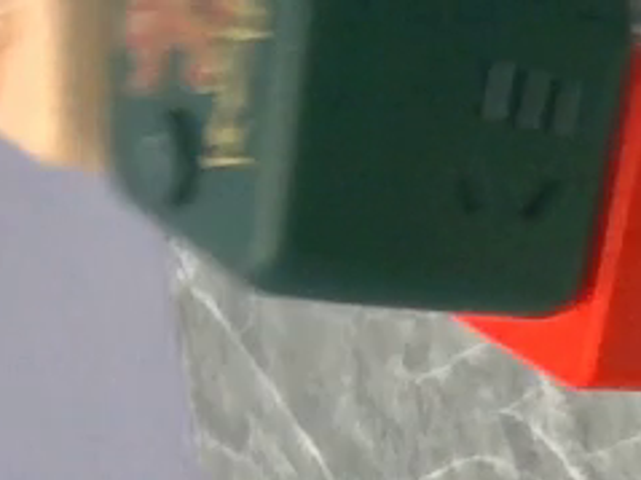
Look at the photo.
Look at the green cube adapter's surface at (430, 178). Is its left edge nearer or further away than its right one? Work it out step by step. Normal (right, down, forward): x=0.40, y=0.26, z=-0.88
Result: Nearer.
